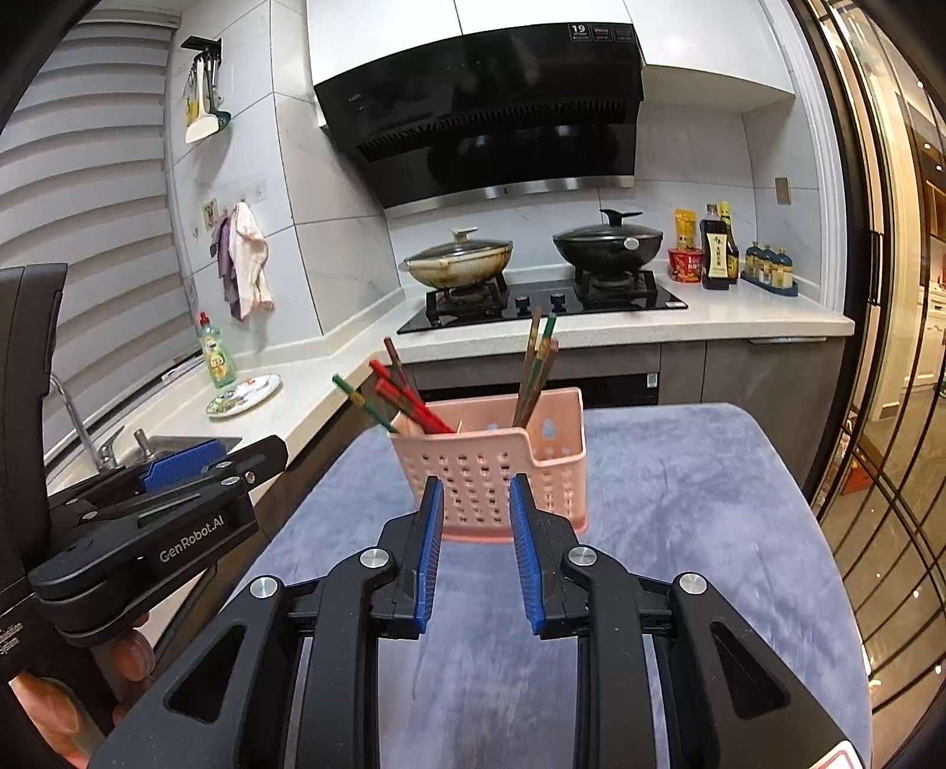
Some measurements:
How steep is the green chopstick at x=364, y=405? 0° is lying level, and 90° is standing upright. 63°
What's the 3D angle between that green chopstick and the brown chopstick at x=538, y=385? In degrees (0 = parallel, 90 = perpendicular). 51°
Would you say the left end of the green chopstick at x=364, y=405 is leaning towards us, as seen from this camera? yes
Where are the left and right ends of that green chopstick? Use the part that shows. x=332, y=376 and x=397, y=434
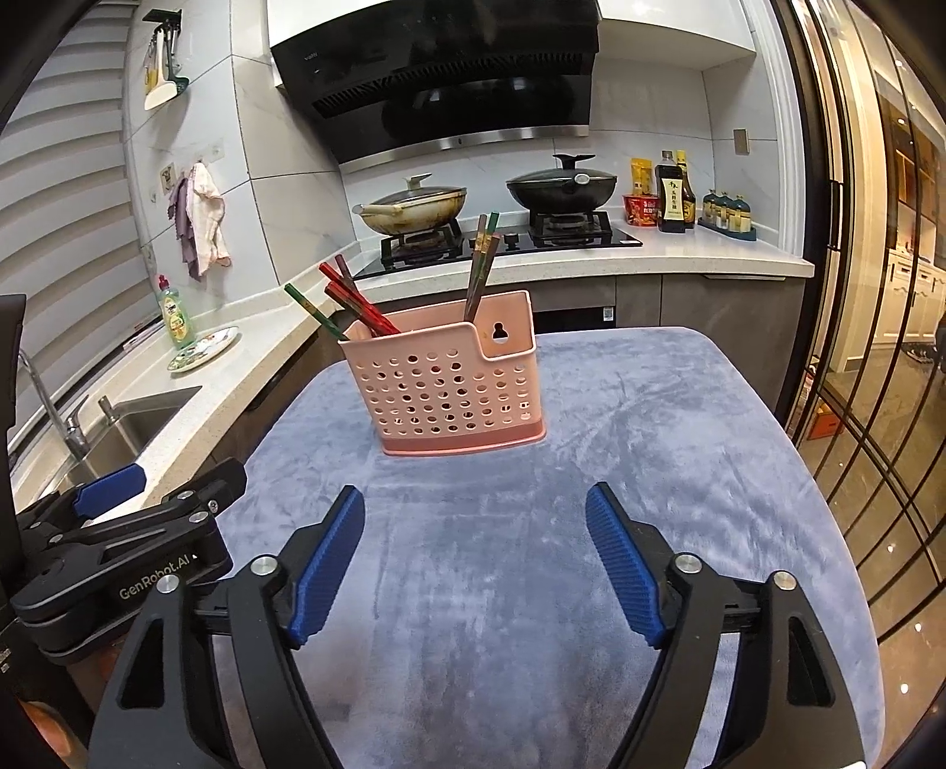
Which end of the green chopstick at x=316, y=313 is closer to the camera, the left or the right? the left end
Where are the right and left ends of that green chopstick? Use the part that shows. x=347, y=342 and x=285, y=284
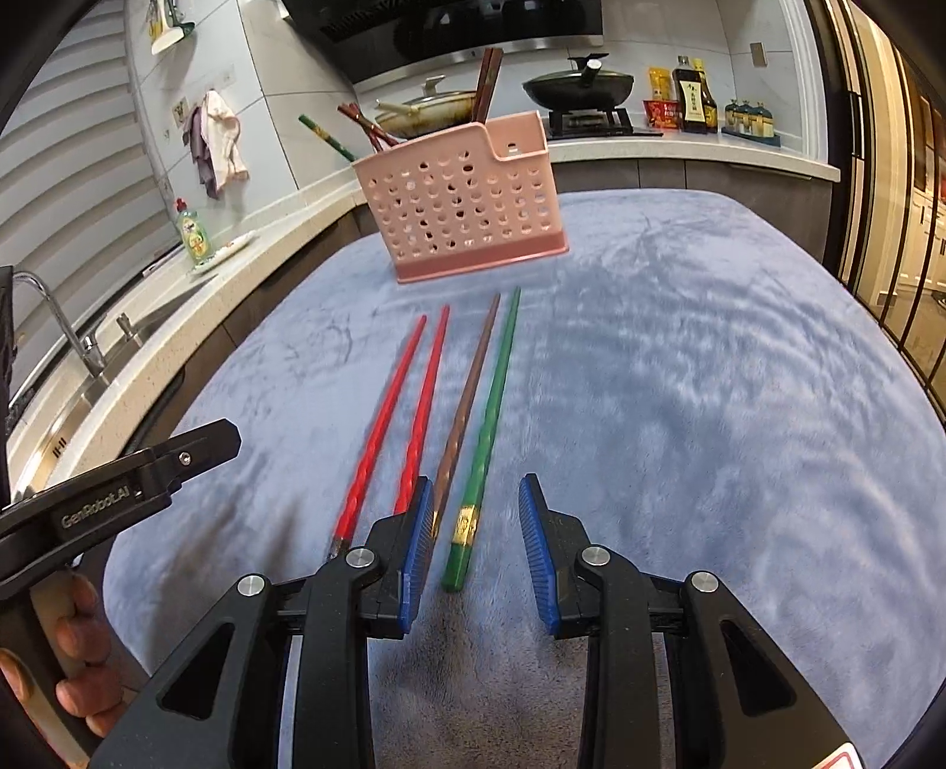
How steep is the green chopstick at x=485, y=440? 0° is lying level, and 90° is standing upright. 1°
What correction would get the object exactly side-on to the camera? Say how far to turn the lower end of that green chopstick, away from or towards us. turn it 46° away from us
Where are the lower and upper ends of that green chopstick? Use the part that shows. x=450, y=592 and x=517, y=288
